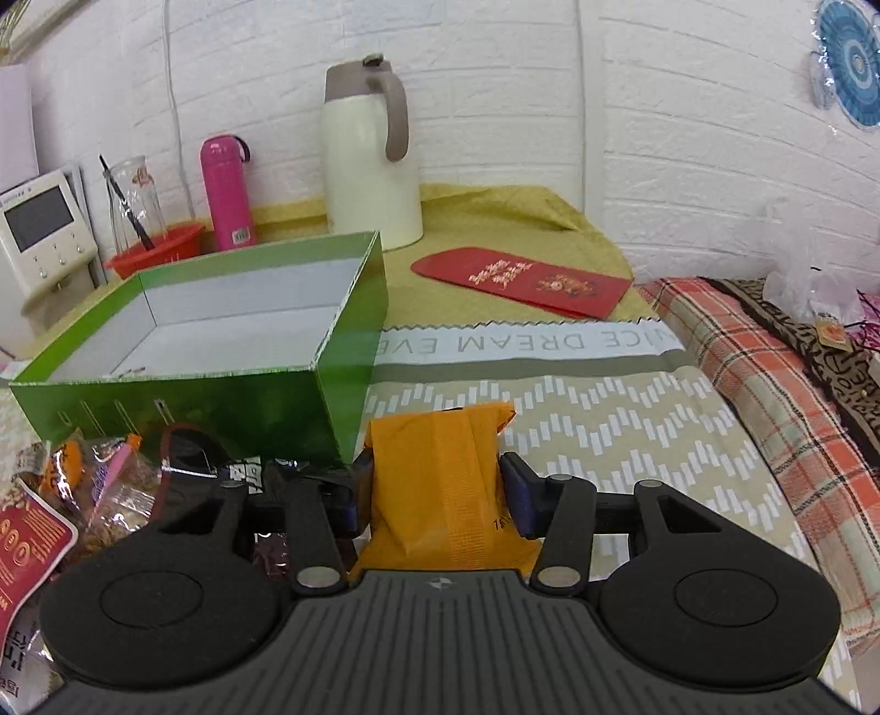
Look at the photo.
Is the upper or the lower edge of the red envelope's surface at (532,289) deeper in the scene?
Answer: the upper edge
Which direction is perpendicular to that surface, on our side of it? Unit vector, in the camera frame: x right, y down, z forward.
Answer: x=-0.09, y=-0.83, z=-0.54
